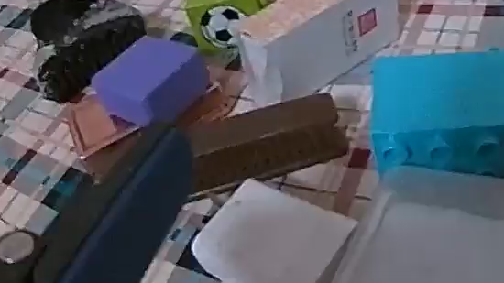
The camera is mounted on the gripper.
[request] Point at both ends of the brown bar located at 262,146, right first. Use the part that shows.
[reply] 343,122 and 181,167
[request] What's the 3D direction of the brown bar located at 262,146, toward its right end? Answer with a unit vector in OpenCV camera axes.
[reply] (0.96, -0.28, -0.09)
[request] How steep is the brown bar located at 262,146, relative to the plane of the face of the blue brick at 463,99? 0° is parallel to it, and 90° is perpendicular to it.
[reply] 0°.
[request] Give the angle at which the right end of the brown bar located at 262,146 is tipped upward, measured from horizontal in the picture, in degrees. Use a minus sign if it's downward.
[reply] 15
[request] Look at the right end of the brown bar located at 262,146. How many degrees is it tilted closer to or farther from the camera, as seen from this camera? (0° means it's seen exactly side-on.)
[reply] Closer to the camera by 4°.
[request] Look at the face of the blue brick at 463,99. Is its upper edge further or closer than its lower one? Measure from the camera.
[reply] Further.
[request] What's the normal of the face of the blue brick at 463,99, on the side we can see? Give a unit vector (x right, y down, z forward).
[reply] (-0.26, -0.62, -0.74)
